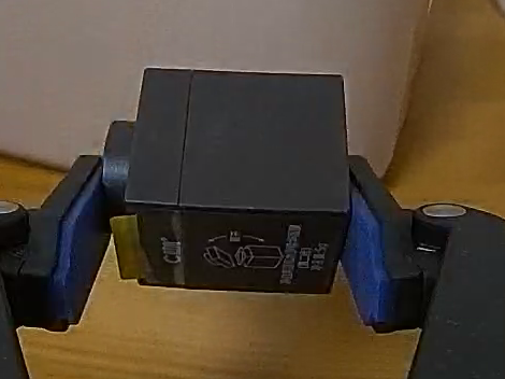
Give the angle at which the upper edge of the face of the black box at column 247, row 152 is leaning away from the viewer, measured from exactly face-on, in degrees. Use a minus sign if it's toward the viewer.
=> 37
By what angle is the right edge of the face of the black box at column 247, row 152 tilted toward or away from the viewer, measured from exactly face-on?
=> Away by 4 deg
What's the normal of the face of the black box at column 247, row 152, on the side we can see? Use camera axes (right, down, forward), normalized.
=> [0.05, -0.56, -0.83]
